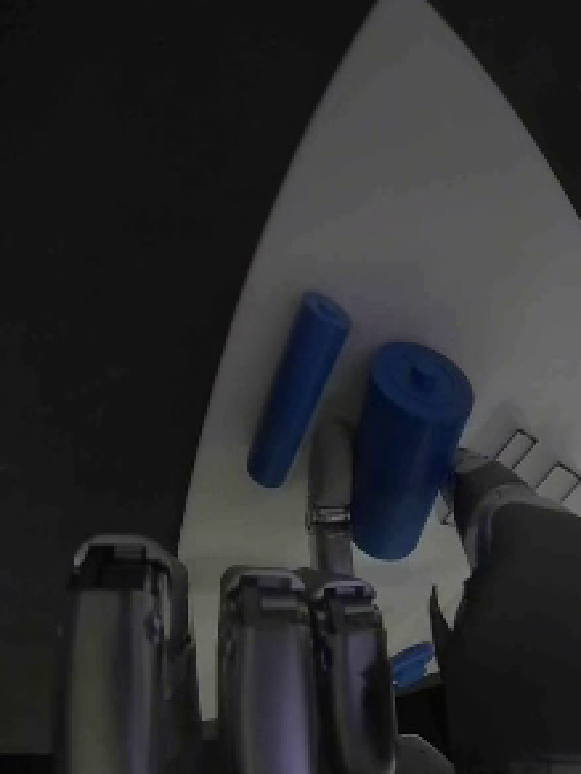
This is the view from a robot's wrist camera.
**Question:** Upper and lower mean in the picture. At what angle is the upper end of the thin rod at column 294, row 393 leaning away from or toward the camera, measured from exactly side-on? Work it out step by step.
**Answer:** Ends: upper column 331, row 301; lower column 261, row 486
Axis, lower to upper (right, down, forward): [0.36, -0.80, -0.49]
Result: toward the camera by 31°

